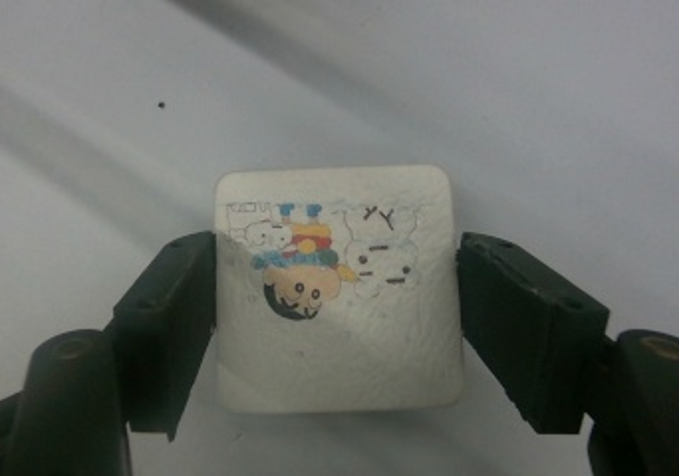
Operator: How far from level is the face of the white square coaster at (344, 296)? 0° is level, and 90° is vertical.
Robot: 6°.
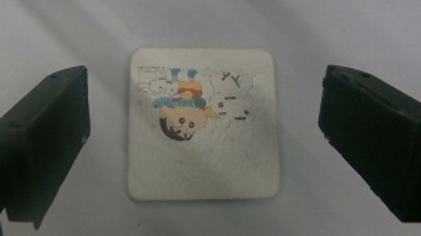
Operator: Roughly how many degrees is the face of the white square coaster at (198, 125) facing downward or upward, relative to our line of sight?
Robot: 0°.
